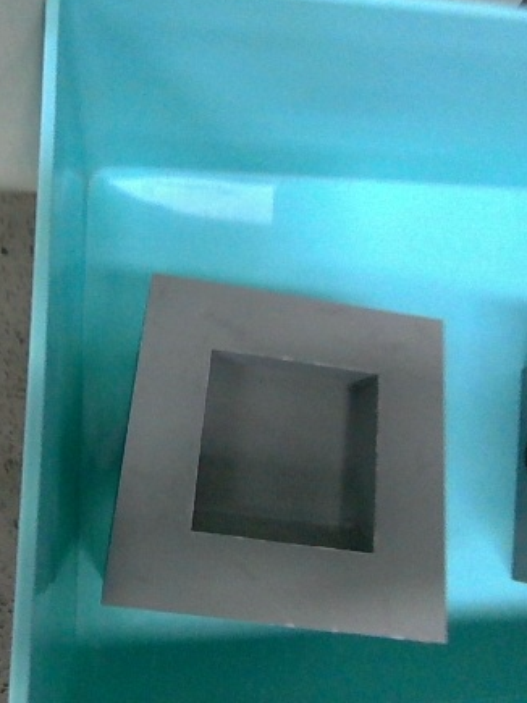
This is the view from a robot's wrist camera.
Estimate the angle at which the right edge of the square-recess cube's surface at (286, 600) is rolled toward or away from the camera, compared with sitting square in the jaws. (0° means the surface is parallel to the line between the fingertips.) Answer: away by 8 degrees
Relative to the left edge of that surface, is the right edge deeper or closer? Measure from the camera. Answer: deeper
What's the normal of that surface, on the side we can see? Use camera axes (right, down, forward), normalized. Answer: x=0.27, y=-0.29, z=-0.92
